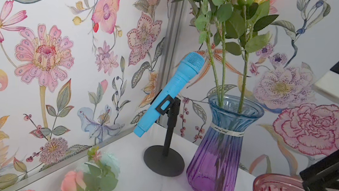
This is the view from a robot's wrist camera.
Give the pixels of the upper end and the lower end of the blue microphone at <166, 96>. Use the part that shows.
<199, 54> and <135, 133>
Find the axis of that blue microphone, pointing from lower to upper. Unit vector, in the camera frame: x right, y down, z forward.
[0.62, -0.78, 0.06]
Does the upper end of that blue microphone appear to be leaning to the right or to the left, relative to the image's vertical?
Right.
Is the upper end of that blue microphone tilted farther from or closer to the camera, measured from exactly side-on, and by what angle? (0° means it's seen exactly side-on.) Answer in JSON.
{"direction": "farther", "degrees": 3}
